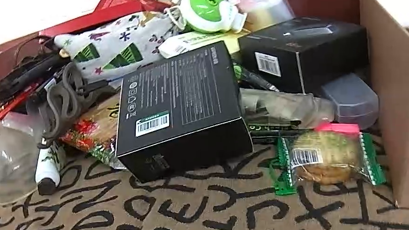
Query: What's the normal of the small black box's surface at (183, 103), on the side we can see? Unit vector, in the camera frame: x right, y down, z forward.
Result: [-0.32, -0.64, -0.70]
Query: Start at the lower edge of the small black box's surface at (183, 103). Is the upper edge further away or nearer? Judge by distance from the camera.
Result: further away
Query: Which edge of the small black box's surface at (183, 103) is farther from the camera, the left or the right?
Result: left
